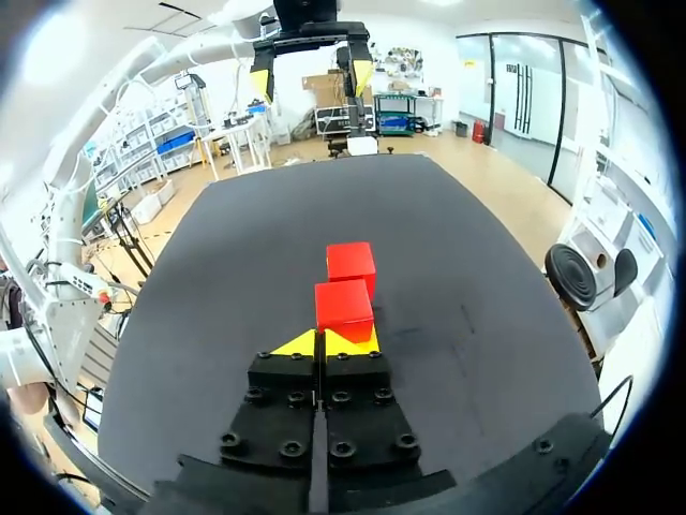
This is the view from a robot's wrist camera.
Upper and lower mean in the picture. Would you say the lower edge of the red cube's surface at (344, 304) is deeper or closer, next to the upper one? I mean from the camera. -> closer
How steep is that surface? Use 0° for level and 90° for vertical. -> 3°
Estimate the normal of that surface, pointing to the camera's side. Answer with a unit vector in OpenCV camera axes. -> x=-0.04, y=-0.68, z=-0.73
